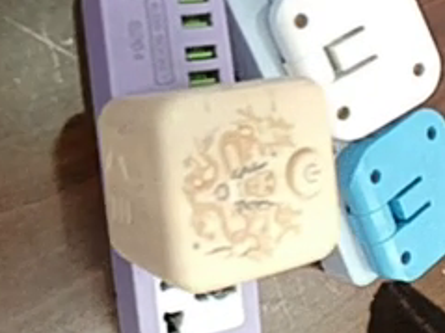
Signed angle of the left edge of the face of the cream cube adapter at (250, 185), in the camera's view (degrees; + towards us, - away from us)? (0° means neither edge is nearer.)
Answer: 30
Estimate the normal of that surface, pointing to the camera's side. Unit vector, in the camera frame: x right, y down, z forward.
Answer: [0.46, 0.07, -0.88]
